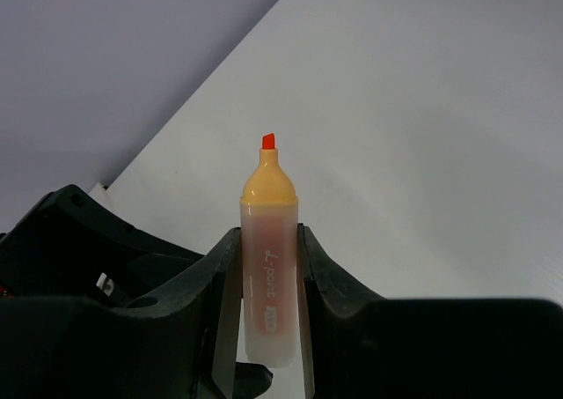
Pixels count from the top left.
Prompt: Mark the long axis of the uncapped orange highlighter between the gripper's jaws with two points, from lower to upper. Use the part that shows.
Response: [273, 368] and [268, 134]

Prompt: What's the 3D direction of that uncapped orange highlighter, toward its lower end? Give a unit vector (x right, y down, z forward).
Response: [0.01, 0.97, 0.23]

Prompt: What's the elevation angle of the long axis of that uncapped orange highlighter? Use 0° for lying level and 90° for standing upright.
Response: 32 degrees

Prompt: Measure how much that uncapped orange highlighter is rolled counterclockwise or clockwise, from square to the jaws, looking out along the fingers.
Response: 0 degrees

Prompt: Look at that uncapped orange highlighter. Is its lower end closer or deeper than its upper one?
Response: Deeper

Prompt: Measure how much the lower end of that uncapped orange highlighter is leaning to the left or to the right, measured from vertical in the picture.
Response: To the right by 1 degree

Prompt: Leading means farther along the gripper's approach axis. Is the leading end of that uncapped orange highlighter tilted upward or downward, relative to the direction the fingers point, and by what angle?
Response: Upward by 52 degrees

